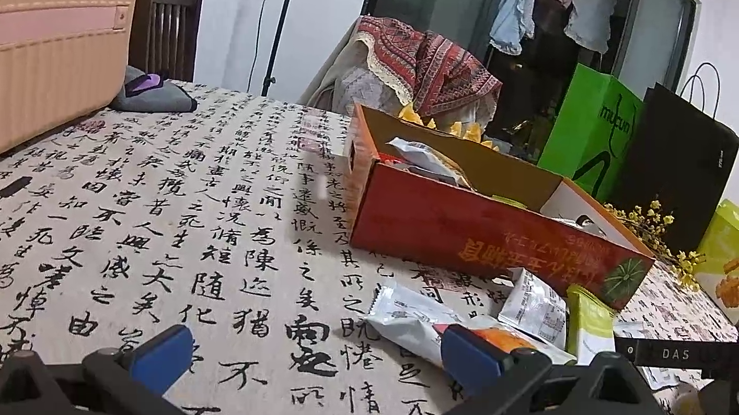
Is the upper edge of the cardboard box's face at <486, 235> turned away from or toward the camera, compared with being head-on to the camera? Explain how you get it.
Normal (right, down, forward): [0.06, 0.48, -0.88]
Result: toward the camera
